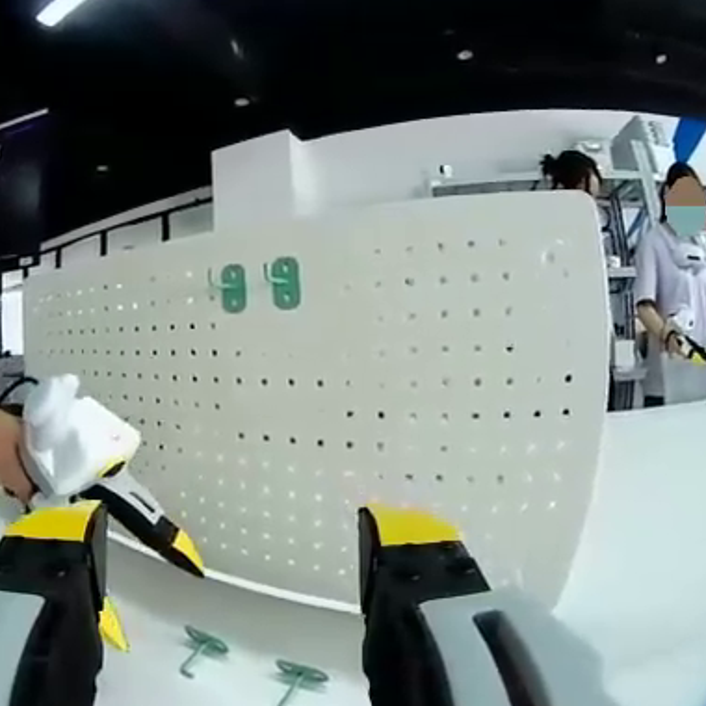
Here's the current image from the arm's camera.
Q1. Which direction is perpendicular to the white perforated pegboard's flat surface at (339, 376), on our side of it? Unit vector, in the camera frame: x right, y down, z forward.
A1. [-0.23, 0.08, -0.97]

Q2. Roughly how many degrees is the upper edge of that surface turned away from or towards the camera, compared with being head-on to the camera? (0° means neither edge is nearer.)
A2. towards by 8°

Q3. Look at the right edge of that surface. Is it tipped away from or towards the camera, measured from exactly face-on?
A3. towards

